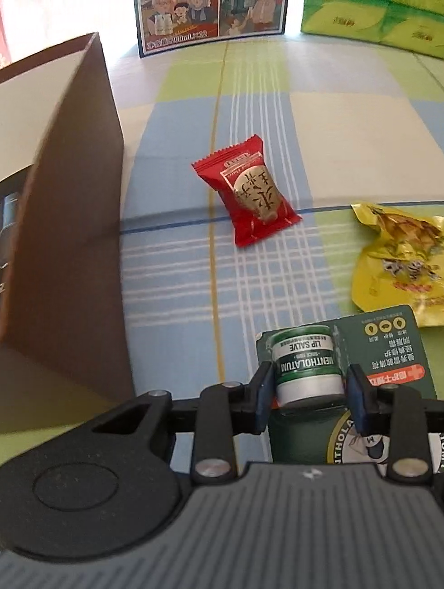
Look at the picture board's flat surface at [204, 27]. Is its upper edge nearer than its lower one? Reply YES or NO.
YES

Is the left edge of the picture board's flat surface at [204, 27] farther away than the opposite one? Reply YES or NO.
NO

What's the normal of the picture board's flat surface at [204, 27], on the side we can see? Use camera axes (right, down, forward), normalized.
(0.31, 0.82, -0.47)

